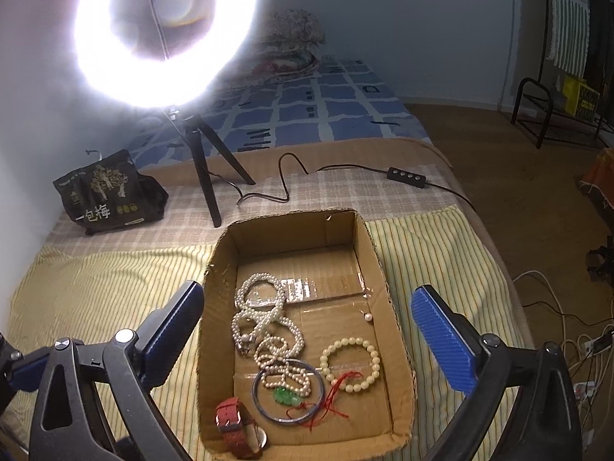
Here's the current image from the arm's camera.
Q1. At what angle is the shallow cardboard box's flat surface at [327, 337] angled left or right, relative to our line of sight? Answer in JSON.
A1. {"direction": "left", "degrees": 2}

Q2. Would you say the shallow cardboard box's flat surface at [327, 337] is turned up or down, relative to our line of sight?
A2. Up.

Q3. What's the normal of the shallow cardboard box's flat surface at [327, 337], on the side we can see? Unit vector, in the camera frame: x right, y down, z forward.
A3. (-0.10, -0.65, -0.75)

